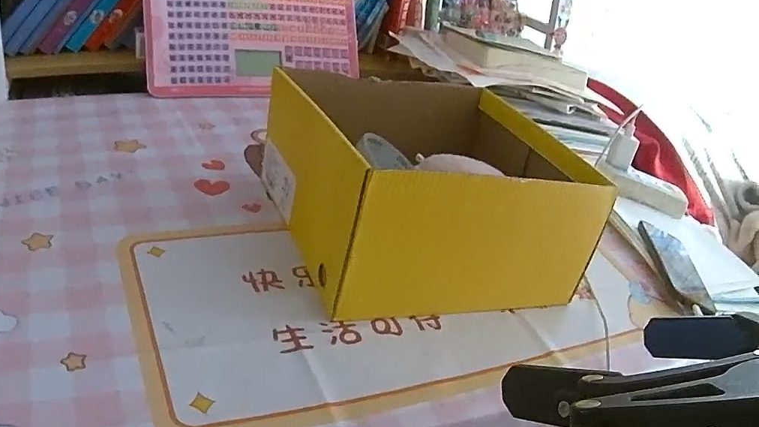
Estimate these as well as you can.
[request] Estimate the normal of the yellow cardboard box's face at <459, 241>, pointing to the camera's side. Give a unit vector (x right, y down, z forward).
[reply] [0.39, 0.53, -0.76]
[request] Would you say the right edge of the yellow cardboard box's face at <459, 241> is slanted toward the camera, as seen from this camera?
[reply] No.
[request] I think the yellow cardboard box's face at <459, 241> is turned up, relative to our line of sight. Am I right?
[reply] No.
